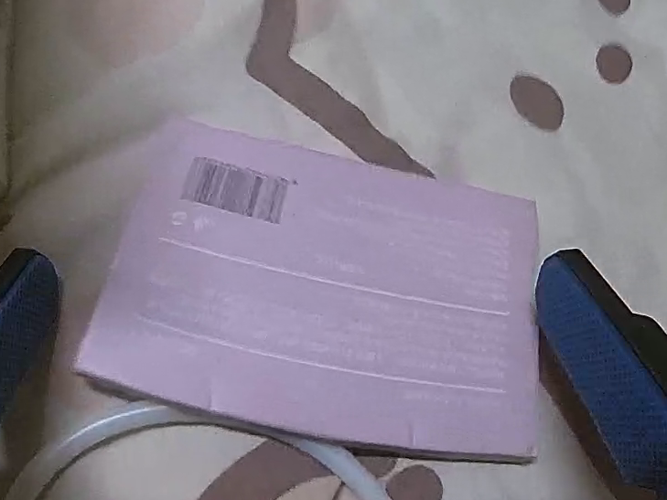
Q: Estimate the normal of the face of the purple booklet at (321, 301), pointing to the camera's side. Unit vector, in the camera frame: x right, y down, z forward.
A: x=0.18, y=-0.38, z=-0.91
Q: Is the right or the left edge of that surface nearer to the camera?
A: left
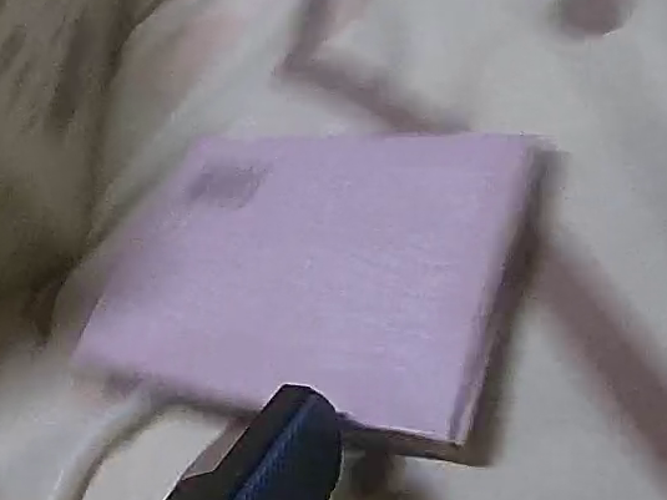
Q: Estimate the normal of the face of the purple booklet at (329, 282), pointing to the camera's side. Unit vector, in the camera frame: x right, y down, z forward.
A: x=-0.47, y=-0.53, z=-0.70
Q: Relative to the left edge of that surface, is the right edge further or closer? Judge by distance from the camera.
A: closer
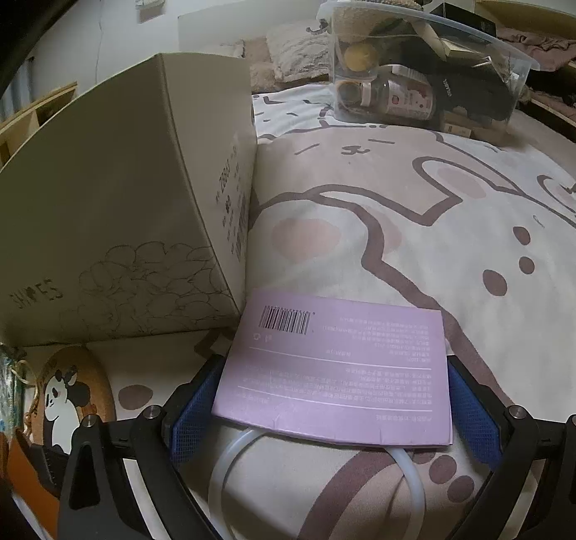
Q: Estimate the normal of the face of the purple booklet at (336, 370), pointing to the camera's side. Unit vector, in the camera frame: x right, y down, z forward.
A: x=-0.13, y=-0.68, z=-0.72
